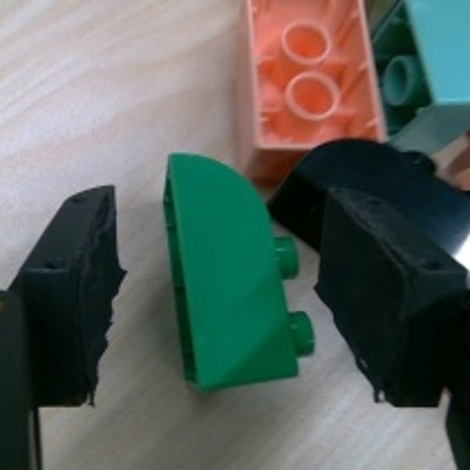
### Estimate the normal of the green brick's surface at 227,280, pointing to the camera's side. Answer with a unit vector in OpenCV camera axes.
x=0.14, y=-0.31, z=-0.94

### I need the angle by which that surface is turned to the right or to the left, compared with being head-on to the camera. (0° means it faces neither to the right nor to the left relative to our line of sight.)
8° right

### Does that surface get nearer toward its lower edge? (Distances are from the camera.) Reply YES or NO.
YES

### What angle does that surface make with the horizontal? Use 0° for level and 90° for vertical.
4°

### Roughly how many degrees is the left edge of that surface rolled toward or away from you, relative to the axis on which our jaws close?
2° toward

